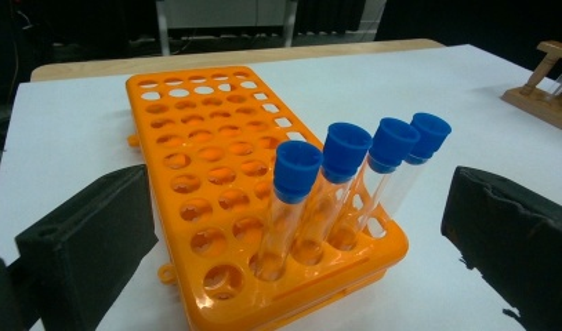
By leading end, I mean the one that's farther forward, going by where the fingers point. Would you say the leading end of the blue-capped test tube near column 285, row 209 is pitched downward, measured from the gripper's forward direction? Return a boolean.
True
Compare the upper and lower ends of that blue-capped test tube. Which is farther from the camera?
Lower.
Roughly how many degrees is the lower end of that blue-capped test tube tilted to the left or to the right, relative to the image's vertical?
14 degrees left.
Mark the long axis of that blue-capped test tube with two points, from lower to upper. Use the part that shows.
column 267, row 281 and column 302, row 141
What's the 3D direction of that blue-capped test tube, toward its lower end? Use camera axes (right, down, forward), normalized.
[-0.14, 0.71, 0.69]
